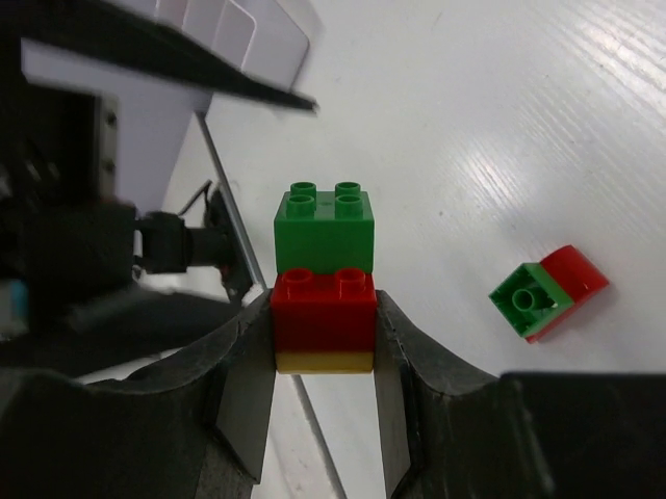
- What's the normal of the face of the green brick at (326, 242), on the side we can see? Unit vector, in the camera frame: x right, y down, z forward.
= x=0.01, y=0.41, z=-0.91
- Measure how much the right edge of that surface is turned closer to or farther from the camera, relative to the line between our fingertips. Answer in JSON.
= {"direction": "farther", "degrees": 2}
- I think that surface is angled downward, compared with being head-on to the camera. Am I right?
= yes
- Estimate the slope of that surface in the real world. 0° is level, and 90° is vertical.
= 56°
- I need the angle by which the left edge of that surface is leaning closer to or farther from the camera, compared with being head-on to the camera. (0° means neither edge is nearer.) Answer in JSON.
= {"direction": "farther", "degrees": 1}
